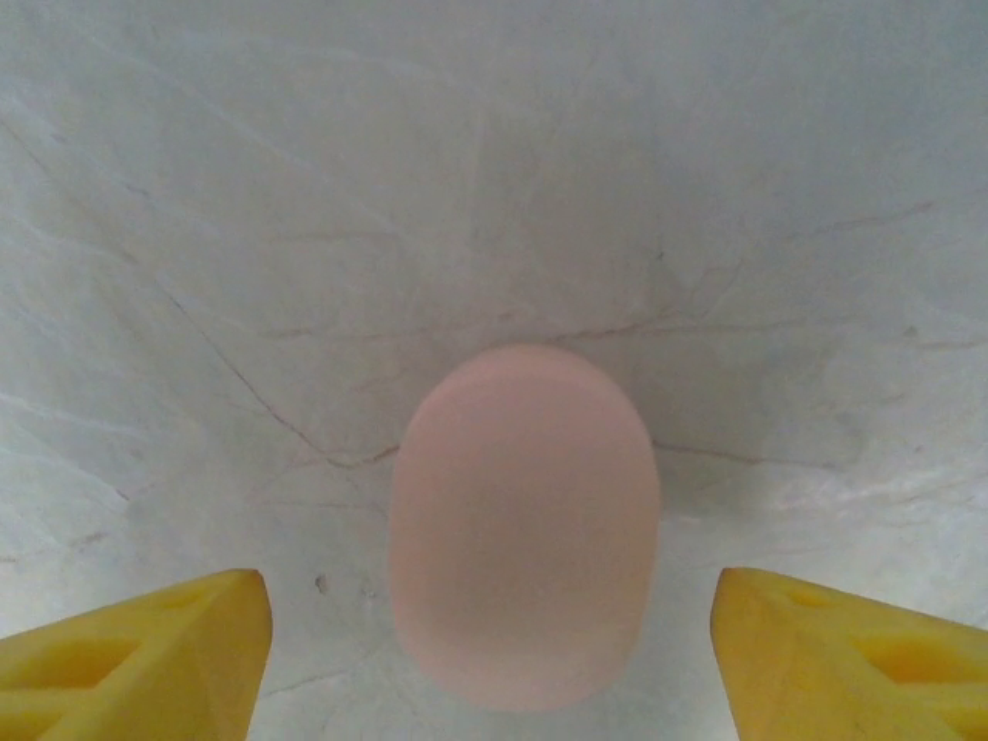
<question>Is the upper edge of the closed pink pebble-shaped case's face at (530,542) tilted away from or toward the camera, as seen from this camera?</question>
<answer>Toward</answer>
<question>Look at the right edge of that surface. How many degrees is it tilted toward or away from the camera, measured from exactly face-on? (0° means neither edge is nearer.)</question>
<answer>0°</answer>
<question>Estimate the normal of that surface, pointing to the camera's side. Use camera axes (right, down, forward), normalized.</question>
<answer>x=-0.05, y=0.24, z=-0.97</answer>
